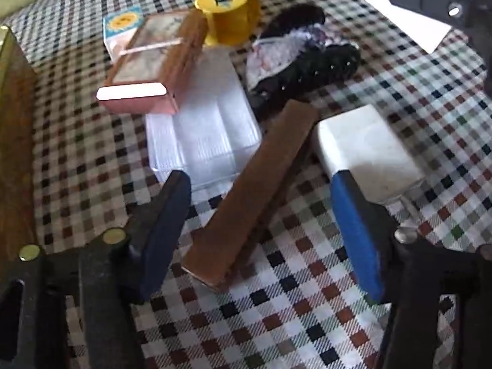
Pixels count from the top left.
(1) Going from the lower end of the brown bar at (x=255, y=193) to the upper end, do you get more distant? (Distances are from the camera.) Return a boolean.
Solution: True
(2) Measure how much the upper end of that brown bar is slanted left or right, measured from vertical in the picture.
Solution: Right by 31 degrees
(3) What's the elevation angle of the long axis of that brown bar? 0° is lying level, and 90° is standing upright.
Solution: 1 degree
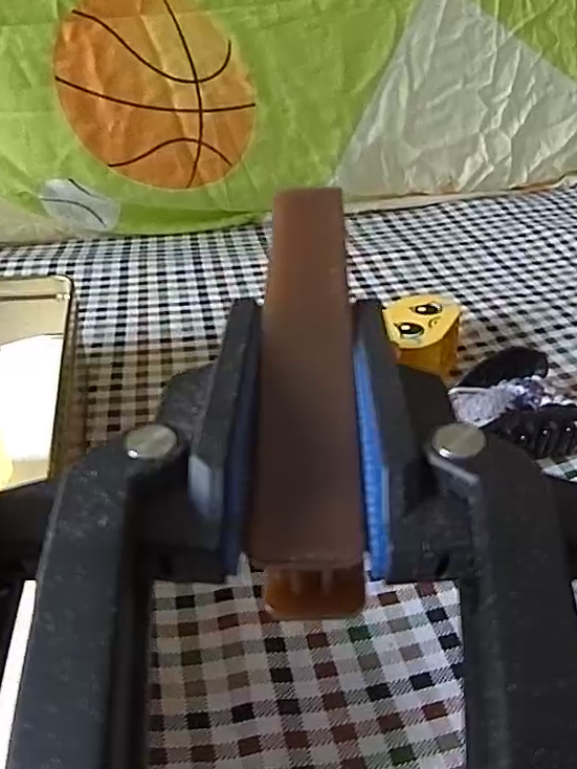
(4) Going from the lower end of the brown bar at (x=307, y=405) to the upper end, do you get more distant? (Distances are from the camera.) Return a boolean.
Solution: True
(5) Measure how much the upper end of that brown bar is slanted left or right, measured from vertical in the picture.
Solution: Right by 1 degree
